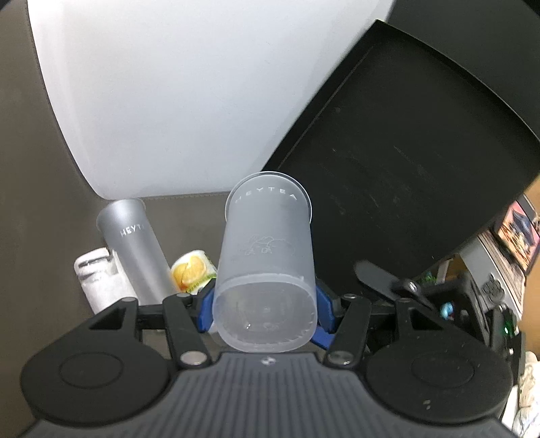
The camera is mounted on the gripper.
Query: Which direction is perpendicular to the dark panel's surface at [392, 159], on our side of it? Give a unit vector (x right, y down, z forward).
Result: [-0.81, -0.07, -0.59]
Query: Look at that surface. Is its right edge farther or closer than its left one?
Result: closer
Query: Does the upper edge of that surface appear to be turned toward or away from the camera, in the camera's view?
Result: away
